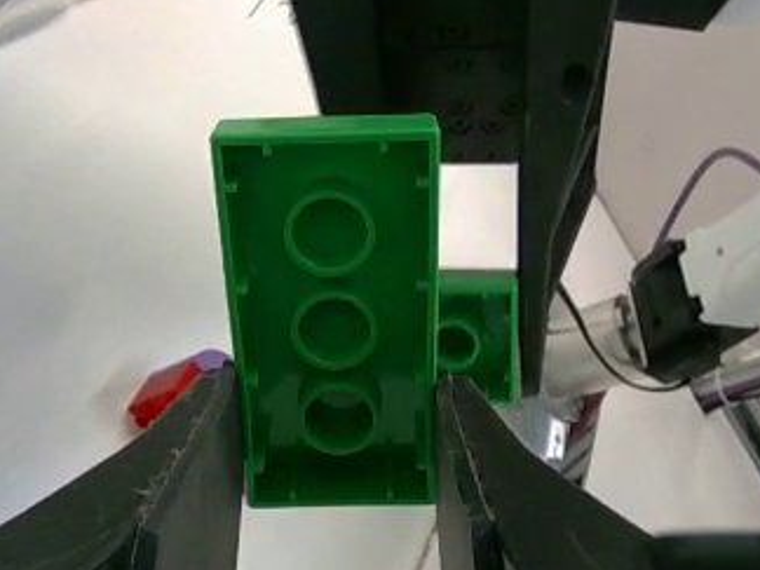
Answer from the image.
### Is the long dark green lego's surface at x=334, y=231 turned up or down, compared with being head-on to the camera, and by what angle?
down by 21 degrees

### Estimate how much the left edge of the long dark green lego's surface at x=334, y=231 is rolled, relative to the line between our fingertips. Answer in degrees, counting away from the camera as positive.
-1

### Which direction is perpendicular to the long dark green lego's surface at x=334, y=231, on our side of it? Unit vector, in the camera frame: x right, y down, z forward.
(0.03, 0.42, -0.91)

